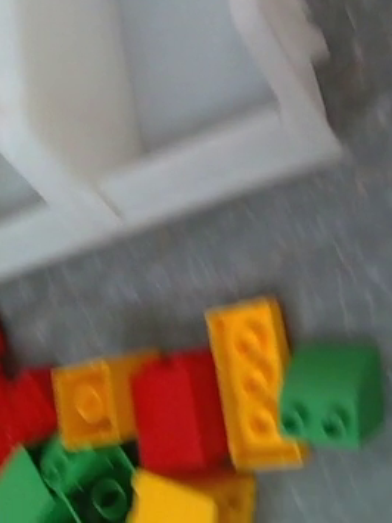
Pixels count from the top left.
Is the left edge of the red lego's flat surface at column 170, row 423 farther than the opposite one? yes
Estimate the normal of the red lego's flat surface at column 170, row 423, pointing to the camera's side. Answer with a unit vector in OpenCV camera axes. (-0.53, 0.02, -0.85)
